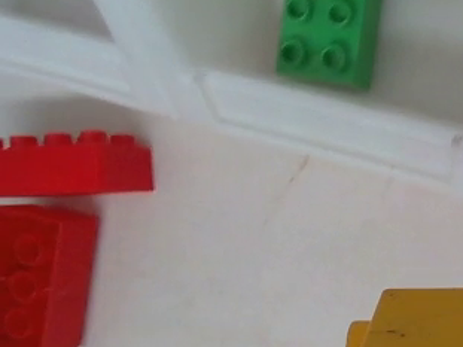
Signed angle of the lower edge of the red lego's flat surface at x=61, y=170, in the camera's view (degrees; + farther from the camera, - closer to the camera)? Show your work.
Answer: Normal (right, down, forward): (-0.52, -0.04, -0.85)
Result: -2
